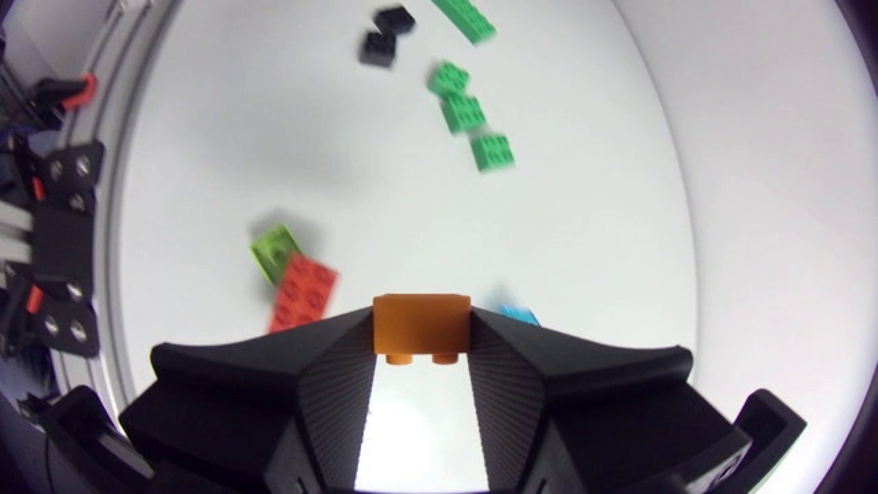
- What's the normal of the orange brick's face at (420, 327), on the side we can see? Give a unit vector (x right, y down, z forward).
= (0.07, -0.06, -1.00)
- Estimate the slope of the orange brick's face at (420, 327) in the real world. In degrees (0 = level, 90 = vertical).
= 20 degrees
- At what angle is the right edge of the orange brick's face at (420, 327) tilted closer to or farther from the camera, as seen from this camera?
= 1 degree farther
